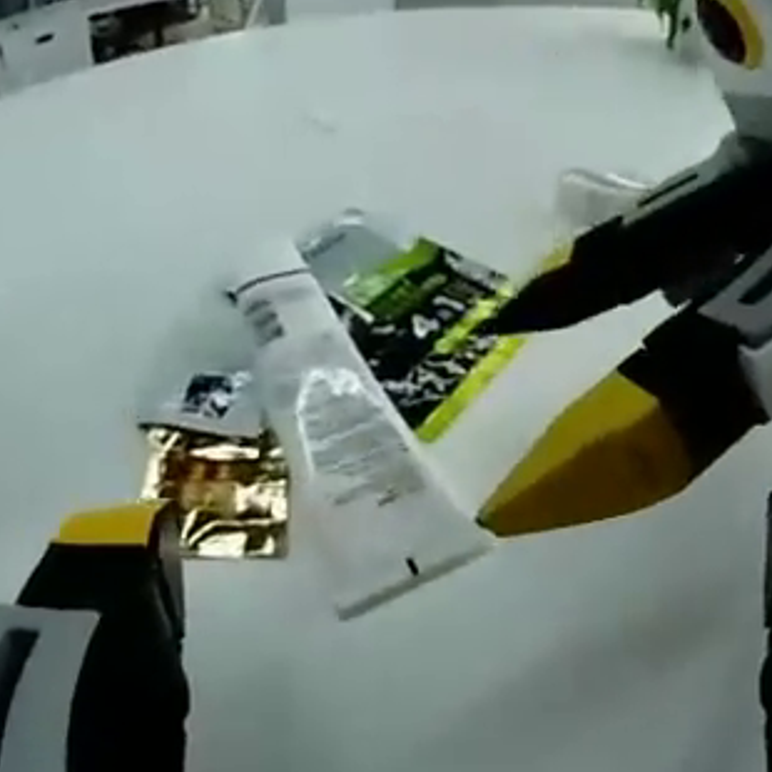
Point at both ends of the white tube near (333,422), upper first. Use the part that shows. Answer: (268,249) and (412,589)
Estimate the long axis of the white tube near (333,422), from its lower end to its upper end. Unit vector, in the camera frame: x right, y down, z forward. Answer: (-0.39, -0.80, 0.47)
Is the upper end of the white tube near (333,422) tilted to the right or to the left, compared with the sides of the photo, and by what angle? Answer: 23° to the left.
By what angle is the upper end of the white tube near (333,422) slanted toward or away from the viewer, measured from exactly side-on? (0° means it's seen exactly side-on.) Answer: 30° away from the viewer.
